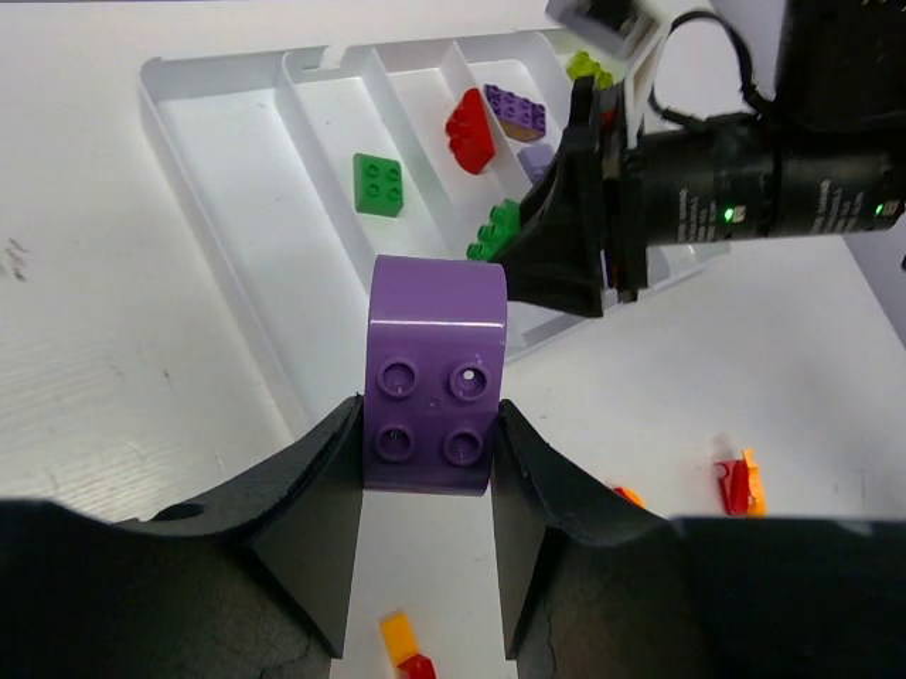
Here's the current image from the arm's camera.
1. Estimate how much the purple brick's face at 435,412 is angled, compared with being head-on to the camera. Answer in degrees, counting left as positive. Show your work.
Normal (right, down, forward): (0.05, 0.35, -0.94)
Result: -1
